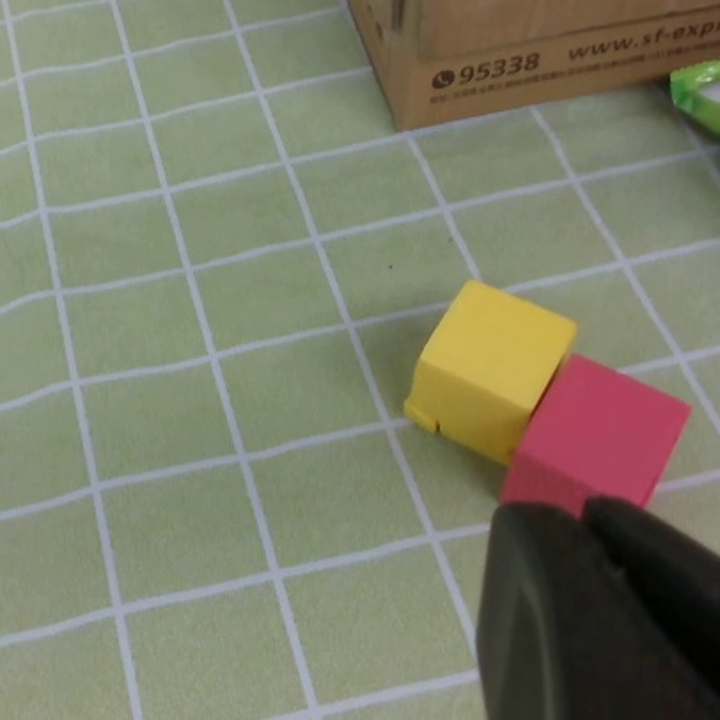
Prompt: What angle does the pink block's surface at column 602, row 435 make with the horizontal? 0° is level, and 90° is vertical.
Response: 2 degrees.

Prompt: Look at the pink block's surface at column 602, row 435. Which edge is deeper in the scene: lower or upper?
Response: Upper.

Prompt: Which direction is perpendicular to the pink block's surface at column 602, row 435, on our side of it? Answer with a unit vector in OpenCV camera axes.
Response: x=0.05, y=-0.52, z=-0.85

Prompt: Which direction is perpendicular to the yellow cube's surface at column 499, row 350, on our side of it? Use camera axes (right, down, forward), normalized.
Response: x=0.03, y=-0.52, z=-0.85

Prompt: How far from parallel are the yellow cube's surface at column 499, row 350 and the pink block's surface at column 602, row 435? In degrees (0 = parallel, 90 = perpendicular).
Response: 1 degree.

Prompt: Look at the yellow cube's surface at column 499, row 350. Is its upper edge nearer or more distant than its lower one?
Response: More distant.

